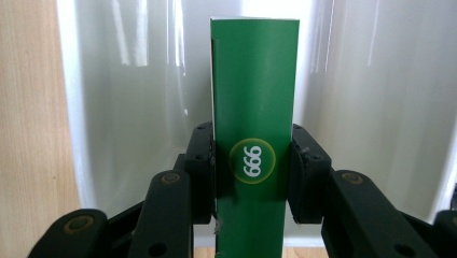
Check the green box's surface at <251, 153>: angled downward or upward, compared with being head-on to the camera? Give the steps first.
Normal (right, down, forward): [0.02, 0.22, -0.98]
Result: downward
